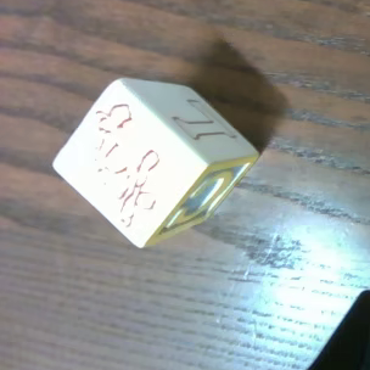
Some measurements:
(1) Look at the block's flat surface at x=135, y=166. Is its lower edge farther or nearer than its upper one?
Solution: farther
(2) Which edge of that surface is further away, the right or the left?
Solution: left
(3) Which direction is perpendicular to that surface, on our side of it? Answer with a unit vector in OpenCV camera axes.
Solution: [-0.54, 0.17, -0.82]
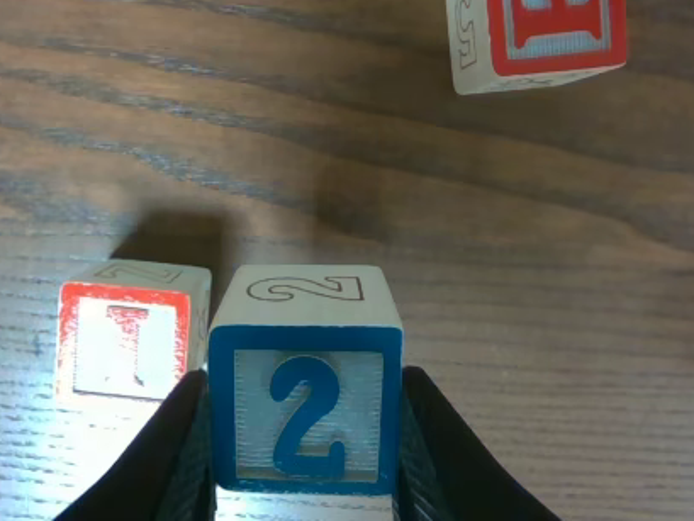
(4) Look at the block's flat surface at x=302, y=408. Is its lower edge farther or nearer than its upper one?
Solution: farther
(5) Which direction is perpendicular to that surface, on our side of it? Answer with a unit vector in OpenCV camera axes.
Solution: [0.04, 0.14, -0.99]
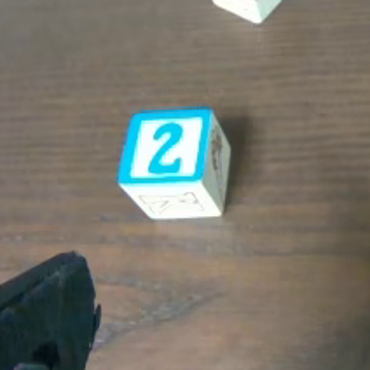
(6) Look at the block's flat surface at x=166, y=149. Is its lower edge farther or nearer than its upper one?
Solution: nearer
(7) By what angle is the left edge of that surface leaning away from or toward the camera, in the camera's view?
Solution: away by 22°
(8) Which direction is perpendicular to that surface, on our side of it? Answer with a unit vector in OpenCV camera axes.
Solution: [-0.32, -0.38, -0.87]
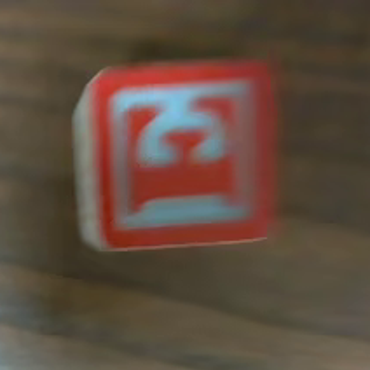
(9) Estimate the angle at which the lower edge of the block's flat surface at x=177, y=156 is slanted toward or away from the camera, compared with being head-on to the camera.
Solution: toward by 5°
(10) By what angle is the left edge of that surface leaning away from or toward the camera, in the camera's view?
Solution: toward by 14°
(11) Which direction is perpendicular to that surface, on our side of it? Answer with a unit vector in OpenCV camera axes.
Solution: [0.25, -0.04, -0.97]
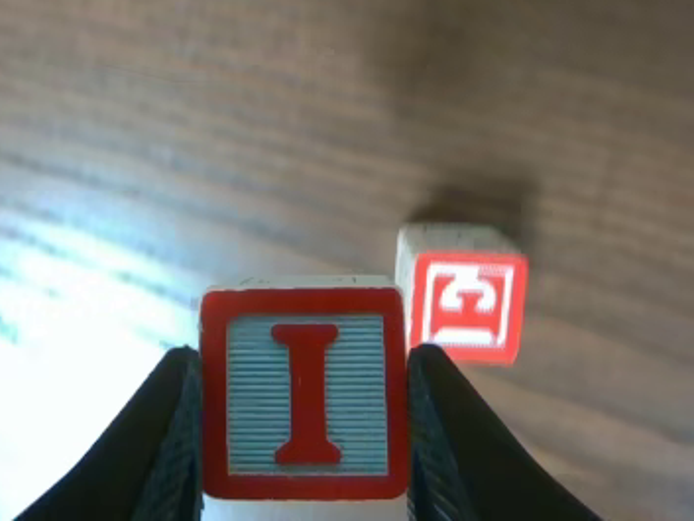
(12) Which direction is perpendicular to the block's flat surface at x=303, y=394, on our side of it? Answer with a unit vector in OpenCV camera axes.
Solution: [0.00, 0.03, -1.00]
